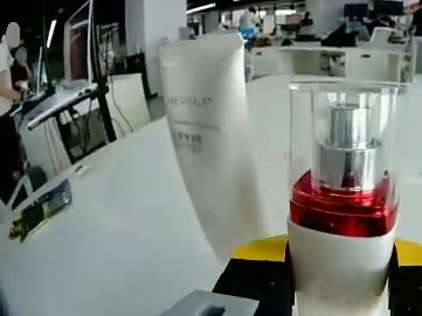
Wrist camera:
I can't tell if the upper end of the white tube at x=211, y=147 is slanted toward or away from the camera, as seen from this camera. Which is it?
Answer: toward the camera
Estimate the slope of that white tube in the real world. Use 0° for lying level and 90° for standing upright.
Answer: 82°
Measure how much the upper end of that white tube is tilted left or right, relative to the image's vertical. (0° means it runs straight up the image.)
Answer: left by 14°
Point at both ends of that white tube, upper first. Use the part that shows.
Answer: x=193, y=37 and x=246, y=253
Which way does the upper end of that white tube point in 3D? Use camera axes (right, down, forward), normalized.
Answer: (-0.24, -0.92, -0.32)
